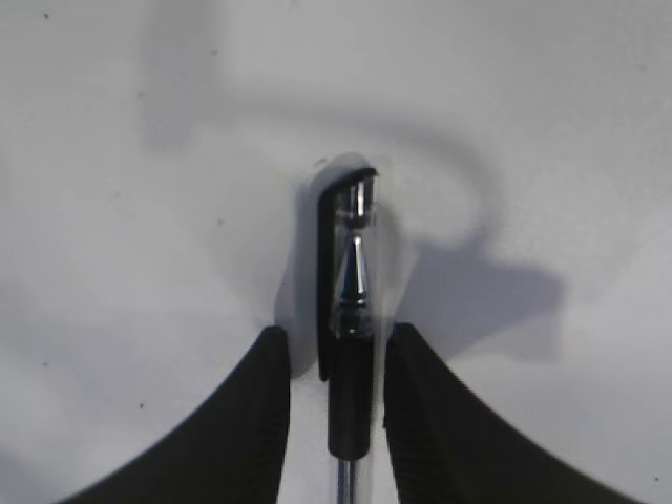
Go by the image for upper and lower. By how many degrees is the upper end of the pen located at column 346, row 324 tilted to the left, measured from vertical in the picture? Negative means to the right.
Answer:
2
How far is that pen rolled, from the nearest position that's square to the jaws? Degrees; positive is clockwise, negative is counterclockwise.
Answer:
-2
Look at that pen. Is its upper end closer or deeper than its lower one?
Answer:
Closer.
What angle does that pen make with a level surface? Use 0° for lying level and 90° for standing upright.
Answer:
2 deg.
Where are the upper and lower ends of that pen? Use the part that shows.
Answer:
column 341, row 166 and column 352, row 503
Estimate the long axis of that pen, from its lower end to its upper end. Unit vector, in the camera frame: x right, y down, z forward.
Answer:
(-0.03, -0.96, -0.27)
